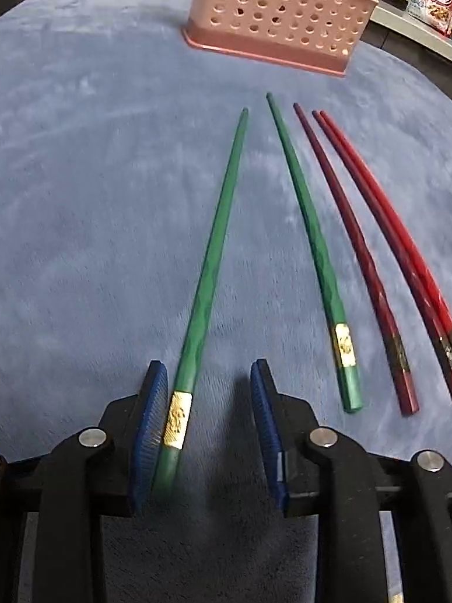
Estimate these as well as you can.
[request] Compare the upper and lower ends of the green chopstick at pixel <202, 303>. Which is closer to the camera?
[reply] The lower end.
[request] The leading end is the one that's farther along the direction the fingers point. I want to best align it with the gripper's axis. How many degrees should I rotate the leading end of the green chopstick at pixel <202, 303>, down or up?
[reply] Turn it 40° down.
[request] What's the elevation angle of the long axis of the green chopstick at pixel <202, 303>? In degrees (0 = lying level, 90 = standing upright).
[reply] 0°.
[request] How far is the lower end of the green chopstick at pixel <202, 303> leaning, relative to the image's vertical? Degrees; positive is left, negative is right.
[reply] 12
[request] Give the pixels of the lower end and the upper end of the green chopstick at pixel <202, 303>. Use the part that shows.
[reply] <160, 498> and <245, 108>
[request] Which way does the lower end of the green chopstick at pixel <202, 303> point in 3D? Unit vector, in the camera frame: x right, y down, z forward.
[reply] [-0.15, 0.85, -0.51]
